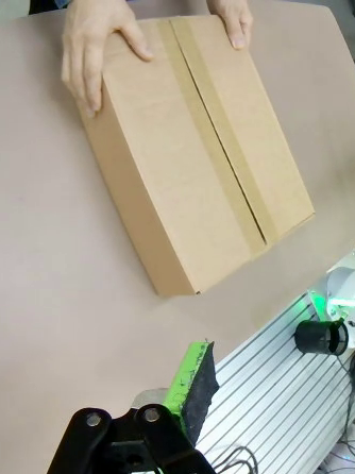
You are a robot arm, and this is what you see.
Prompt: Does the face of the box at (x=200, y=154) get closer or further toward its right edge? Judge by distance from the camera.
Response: further

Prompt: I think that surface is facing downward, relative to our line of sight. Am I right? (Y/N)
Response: N

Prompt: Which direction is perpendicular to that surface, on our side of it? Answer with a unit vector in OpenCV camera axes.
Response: x=0.46, y=-0.14, z=-0.88

